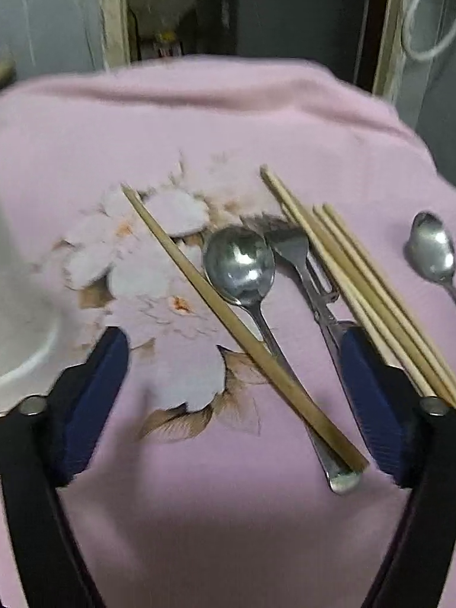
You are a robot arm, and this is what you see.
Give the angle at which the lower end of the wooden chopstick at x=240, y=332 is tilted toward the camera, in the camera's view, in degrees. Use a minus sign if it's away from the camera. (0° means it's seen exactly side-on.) 31
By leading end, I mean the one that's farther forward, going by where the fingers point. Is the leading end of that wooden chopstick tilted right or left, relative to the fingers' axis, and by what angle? 38° left
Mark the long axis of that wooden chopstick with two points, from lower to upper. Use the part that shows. x=363, y=470 and x=123, y=186
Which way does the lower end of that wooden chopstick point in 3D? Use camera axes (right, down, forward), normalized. x=0.57, y=0.67, z=-0.47
